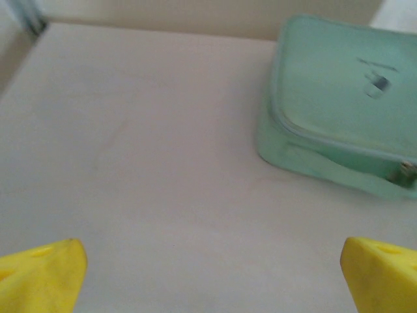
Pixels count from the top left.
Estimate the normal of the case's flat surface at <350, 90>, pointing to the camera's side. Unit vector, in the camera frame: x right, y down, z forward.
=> (0.03, -0.46, -0.89)
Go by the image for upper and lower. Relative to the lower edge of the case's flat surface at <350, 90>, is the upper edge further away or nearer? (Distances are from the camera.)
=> further away
